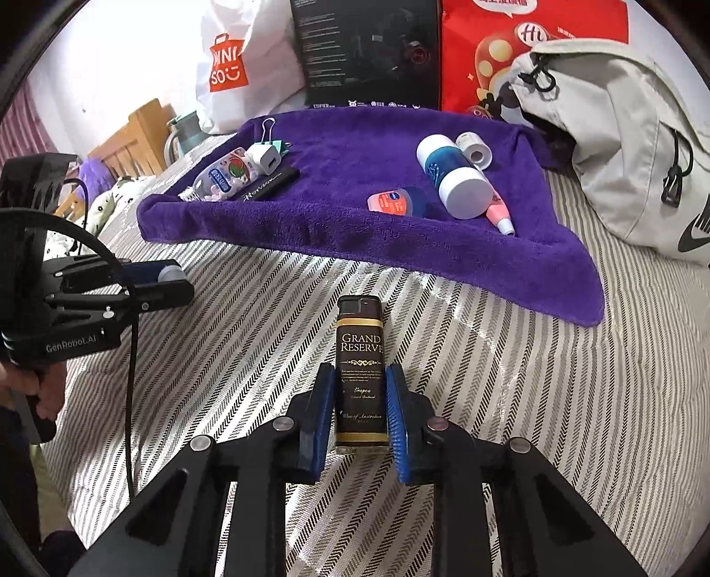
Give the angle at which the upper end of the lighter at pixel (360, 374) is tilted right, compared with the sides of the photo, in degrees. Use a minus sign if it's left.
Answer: -1
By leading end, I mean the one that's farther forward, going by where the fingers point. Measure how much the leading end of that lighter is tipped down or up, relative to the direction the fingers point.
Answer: up by 43°
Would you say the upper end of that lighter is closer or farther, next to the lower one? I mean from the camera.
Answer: farther
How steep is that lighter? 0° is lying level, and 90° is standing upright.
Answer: 2°
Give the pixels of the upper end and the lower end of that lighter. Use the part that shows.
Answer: (359, 295) and (361, 452)
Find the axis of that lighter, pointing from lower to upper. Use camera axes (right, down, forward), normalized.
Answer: (0.00, -0.81, 0.58)
